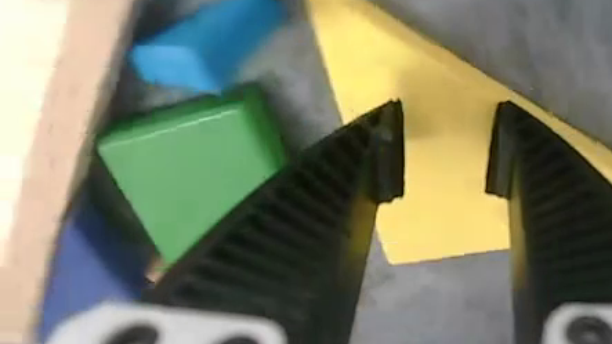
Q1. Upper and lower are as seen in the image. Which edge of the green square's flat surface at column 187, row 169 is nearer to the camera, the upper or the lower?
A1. the upper edge

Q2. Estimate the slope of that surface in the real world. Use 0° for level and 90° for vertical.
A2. 1°

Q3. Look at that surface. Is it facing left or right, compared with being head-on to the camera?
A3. left

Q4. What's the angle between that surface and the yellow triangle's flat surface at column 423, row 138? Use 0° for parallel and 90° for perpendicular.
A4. 6°

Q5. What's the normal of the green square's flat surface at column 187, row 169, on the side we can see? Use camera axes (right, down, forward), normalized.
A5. [-0.13, 0.62, -0.78]

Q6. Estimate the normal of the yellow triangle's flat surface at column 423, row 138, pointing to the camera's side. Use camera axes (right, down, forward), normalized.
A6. [-0.19, 0.67, -0.71]

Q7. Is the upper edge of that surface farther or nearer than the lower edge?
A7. nearer

